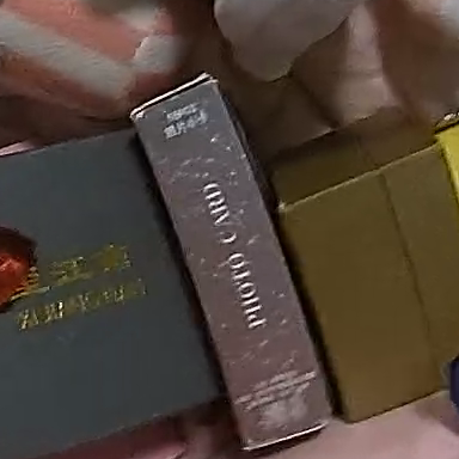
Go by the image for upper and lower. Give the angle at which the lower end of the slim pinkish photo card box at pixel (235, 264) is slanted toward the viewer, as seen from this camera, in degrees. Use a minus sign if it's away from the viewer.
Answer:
2
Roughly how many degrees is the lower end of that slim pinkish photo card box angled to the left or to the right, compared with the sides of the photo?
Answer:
18 degrees right
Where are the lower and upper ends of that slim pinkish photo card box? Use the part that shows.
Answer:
(285, 443) and (172, 88)
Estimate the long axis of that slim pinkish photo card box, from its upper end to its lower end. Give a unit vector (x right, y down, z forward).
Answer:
(0.33, 0.94, -0.08)
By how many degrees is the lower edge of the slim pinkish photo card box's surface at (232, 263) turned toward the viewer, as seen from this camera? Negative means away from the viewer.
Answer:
1
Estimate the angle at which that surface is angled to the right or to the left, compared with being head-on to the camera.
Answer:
3 degrees left
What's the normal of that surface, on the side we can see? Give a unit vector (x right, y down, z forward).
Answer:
(-0.05, -0.06, -1.00)
